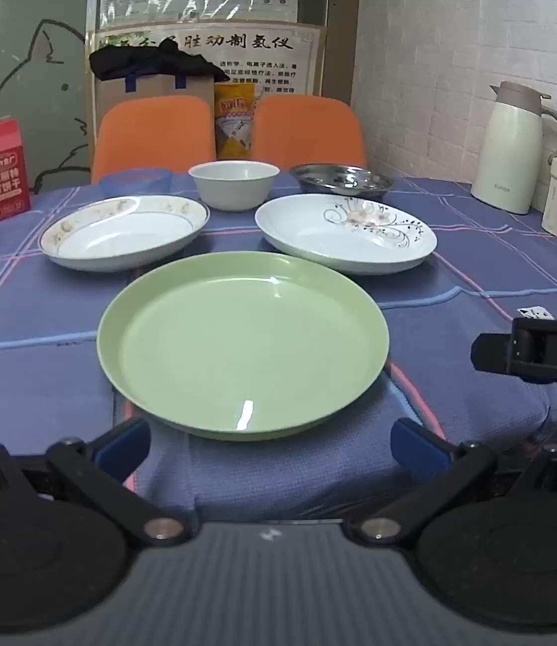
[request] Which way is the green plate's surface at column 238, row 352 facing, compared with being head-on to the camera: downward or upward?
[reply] upward
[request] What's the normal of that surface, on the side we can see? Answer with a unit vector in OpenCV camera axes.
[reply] (0.05, -0.81, -0.59)
